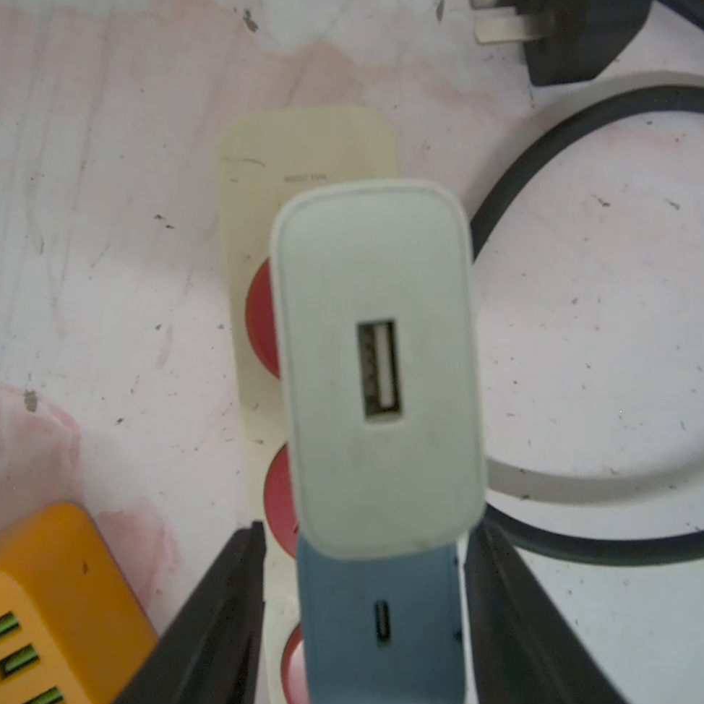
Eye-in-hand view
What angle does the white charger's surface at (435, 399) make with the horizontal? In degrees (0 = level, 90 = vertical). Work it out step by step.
Normal (right, down, forward): (0.02, 0.19, -0.98)
Up: (0.01, 0.20, -0.98)
Result: 1 degree
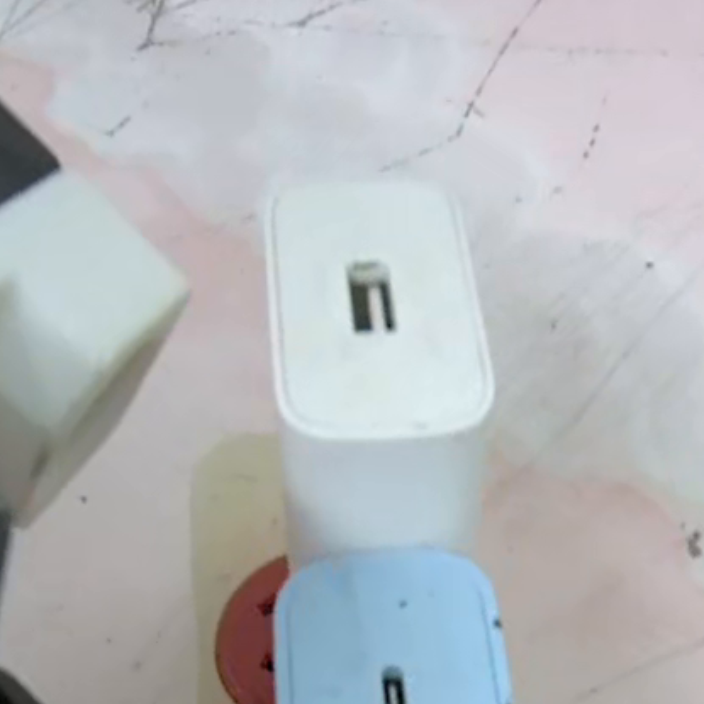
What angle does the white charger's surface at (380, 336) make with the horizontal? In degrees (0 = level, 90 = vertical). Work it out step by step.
Normal (right, down, forward): (-0.04, -0.76, -0.64)
Up: (-0.11, -0.78, -0.62)
Result: 4 degrees
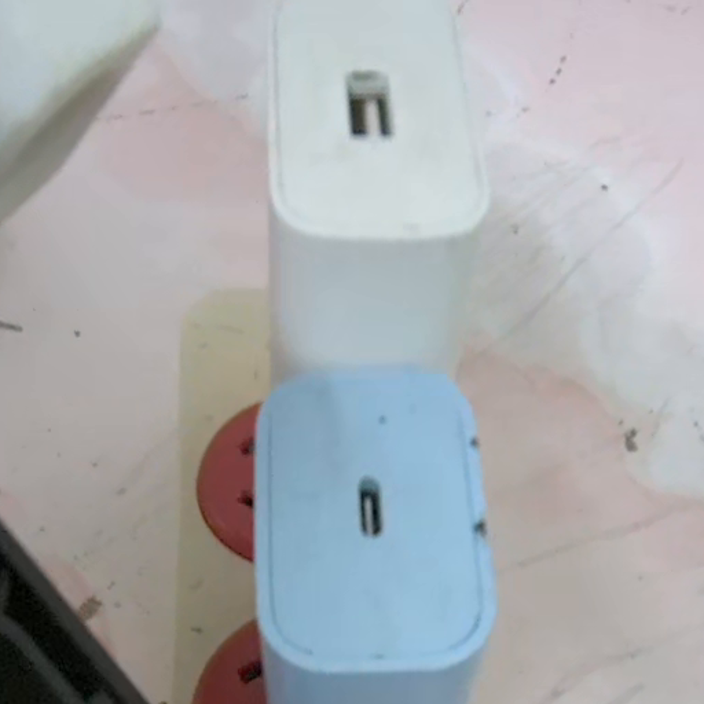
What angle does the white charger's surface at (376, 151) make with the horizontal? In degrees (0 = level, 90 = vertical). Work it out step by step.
Normal (right, down, forward): (0.04, -0.72, -0.70)
Up: (0.05, -0.76, -0.65)
Result: 4 degrees
